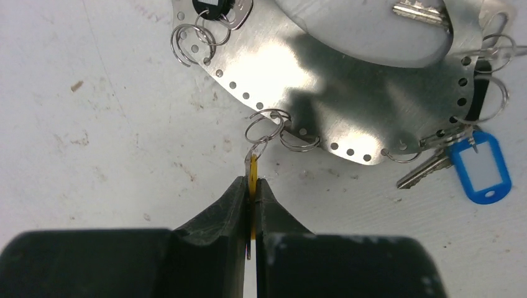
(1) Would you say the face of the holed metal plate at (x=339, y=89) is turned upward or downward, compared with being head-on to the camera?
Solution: Down.
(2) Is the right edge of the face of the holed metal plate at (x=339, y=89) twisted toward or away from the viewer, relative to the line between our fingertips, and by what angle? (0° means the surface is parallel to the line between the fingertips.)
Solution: 12° toward.
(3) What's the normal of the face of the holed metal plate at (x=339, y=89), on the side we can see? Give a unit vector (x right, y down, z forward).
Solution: (-0.21, 0.38, -0.90)
